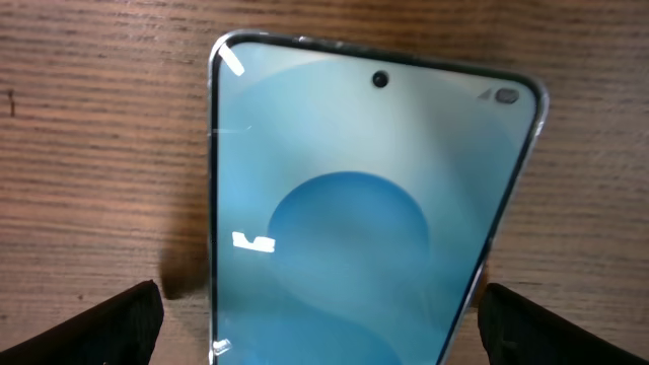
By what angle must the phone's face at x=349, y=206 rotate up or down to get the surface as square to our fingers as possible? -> Turn it 5 degrees down
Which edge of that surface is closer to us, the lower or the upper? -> Upper
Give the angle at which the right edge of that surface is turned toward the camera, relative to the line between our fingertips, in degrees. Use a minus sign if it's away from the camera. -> 0
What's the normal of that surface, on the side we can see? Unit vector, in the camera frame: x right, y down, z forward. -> (0.00, 0.37, -0.93)
